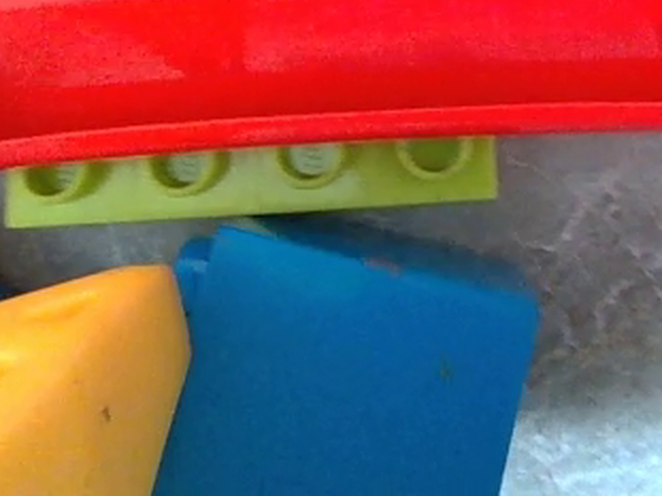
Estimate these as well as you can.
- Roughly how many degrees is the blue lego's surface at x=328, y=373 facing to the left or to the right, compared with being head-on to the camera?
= Left by 7 degrees.
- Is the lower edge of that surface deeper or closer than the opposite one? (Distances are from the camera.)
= Deeper.
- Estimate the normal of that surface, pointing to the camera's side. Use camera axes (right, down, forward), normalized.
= (-0.12, 0.13, -0.98)
